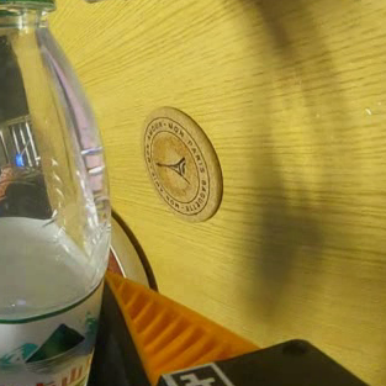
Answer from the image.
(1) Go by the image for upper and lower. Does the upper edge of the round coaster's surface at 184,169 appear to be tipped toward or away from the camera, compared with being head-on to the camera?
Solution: toward
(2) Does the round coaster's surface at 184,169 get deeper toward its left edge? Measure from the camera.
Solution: yes
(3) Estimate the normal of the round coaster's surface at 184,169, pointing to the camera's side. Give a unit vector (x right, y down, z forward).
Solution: [-0.82, 0.35, -0.45]
